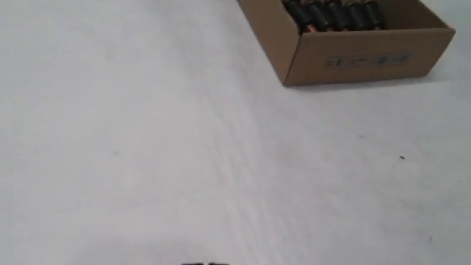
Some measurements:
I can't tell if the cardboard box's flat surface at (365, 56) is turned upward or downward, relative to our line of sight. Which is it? Downward
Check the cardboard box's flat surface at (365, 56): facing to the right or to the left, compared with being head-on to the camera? To the right
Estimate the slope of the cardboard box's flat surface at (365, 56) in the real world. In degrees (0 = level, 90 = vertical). 88°
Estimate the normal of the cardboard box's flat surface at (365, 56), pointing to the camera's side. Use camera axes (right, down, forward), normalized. x=0.27, y=0.74, z=-0.61
